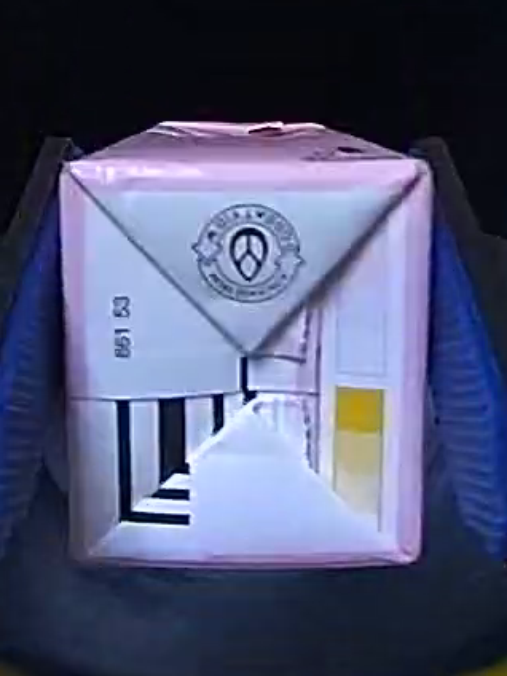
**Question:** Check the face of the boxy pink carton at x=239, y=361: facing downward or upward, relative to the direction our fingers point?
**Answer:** up

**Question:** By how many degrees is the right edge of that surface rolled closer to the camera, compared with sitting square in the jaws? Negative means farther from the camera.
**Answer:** -1

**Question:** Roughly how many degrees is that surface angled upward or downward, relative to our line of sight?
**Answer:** down by 6 deg

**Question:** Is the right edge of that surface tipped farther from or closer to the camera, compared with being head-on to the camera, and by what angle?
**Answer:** farther by 1 deg

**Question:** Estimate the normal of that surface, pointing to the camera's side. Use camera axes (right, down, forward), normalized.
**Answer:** (0.03, 0.08, -1.00)

